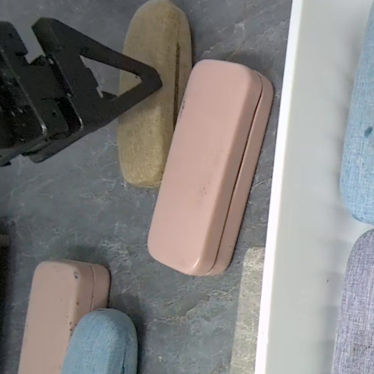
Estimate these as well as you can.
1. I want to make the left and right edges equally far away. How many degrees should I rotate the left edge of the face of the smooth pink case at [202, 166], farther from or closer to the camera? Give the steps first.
Normal (right, down, forward): [-0.80, -0.20, -0.57]
Result: Turn it 53° closer to the camera.
